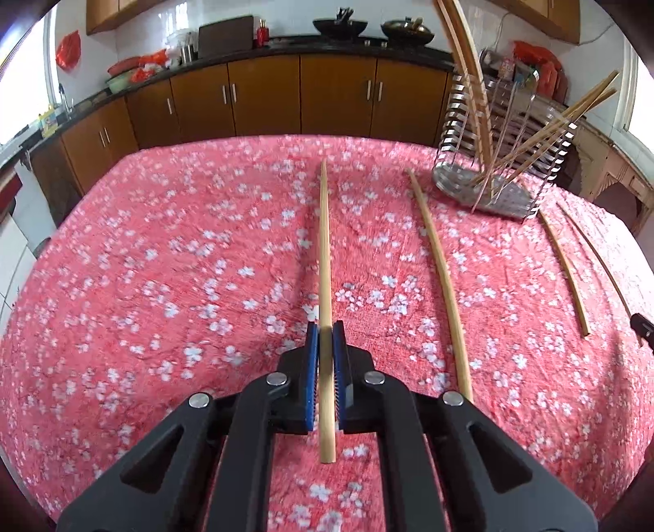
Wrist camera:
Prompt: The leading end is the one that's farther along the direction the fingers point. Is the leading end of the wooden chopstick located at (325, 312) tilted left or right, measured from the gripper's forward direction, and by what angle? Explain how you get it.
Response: Ends: upper (323, 159); lower (327, 463)
Axis, lower to upper (right, down, forward): x=-0.01, y=-0.75, z=0.66
Fingers: x=-0.01, y=-0.26, z=0.96
Result: Left by 1°.

